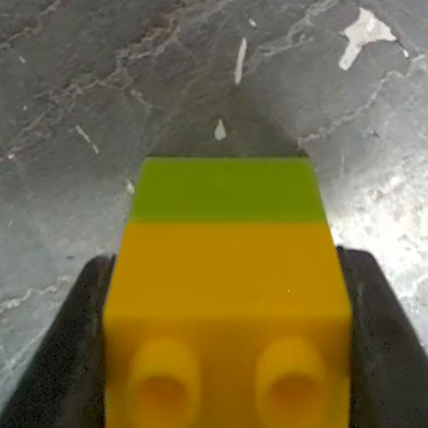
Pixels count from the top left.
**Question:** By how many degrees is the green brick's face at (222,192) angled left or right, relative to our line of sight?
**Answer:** 0 degrees

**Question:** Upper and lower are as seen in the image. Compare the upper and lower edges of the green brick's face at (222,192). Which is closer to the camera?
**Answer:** The lower edge

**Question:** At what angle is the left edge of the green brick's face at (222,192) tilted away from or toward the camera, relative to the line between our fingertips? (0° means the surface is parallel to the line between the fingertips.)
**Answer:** 0 degrees

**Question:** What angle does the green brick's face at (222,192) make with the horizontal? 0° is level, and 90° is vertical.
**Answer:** 90 degrees

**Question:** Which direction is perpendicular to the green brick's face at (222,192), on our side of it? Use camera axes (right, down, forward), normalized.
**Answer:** x=-0.01, y=-0.86, z=-0.51

